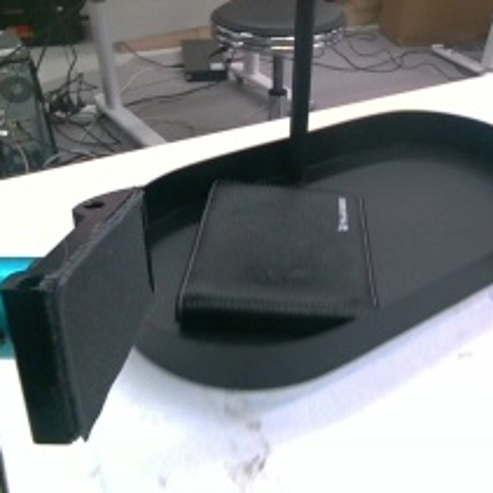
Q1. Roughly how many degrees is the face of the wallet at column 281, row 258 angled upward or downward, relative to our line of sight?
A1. 48 deg up

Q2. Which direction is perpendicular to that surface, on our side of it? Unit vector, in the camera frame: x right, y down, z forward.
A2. x=0.02, y=-0.76, z=-0.65

